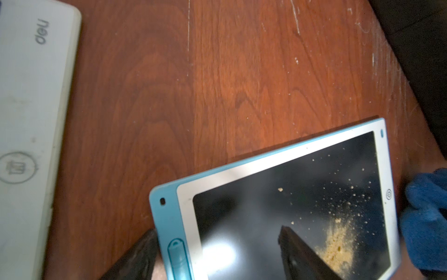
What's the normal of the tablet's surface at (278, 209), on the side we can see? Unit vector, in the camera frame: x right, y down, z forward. [0.41, -0.05, -0.91]
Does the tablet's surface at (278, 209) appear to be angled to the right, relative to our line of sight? yes
